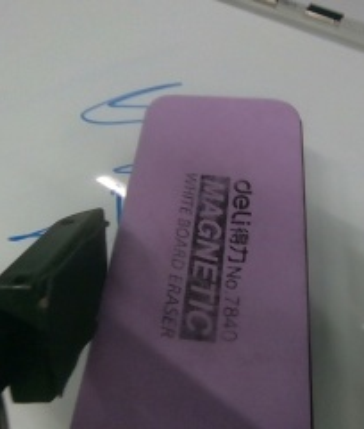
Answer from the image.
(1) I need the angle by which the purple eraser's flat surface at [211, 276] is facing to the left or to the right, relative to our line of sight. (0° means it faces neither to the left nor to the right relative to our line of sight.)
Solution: 2° to the left
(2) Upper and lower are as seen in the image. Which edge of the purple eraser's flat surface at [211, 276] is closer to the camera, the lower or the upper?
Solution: the lower edge
